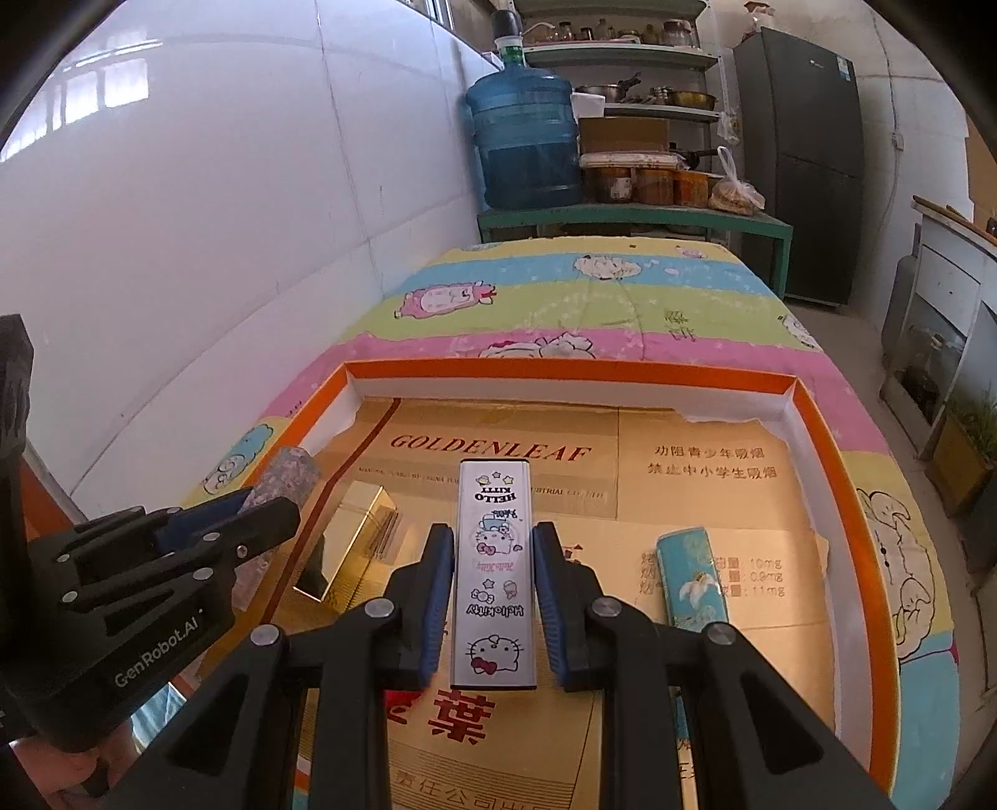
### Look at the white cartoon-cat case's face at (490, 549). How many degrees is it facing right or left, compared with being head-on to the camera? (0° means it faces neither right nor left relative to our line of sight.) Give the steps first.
Normal (right, down, forward): [-0.06, -0.67, -0.74]
Result: 5° left

